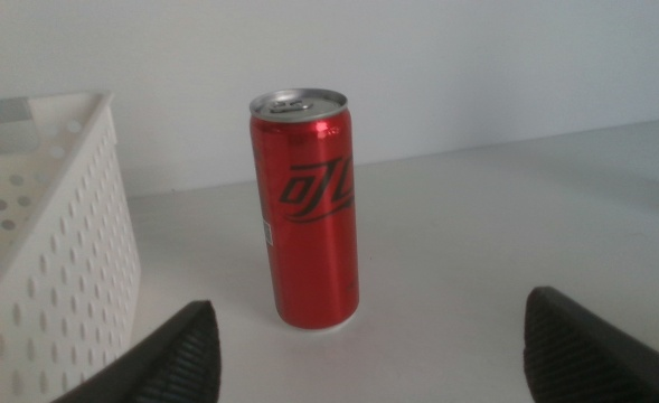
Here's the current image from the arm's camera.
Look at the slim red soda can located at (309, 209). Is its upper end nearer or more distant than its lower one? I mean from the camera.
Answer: Nearer
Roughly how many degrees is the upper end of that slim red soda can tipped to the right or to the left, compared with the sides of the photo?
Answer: Left by 4 degrees
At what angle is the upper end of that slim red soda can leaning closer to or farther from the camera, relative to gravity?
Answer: Closer by 3 degrees
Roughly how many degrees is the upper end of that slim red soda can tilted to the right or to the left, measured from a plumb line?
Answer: Right by 2 degrees
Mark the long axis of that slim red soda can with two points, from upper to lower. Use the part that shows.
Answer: (300, 89) and (317, 328)
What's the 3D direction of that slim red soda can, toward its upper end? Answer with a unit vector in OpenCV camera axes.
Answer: x=-0.04, y=-0.85, z=-0.53
